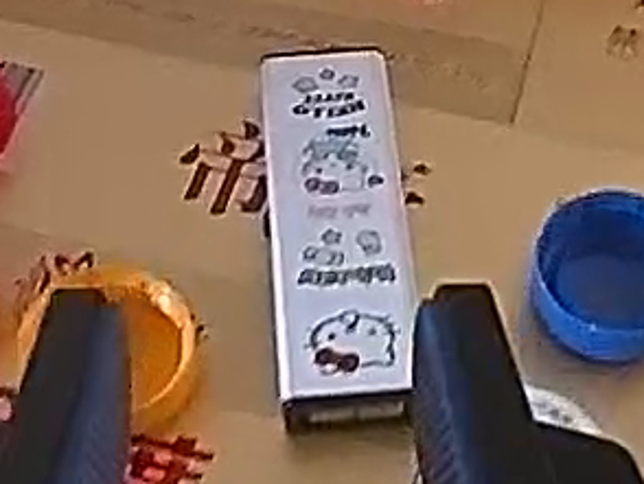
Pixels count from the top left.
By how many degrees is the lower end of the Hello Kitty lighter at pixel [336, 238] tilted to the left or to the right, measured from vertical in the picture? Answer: right by 6 deg
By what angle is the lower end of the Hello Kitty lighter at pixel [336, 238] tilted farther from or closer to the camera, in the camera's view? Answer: closer by 35 deg
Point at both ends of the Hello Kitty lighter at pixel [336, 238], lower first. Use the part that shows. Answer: [354, 423] and [317, 52]
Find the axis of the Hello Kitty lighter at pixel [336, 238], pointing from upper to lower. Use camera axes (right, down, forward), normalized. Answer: [0.07, 0.83, -0.56]
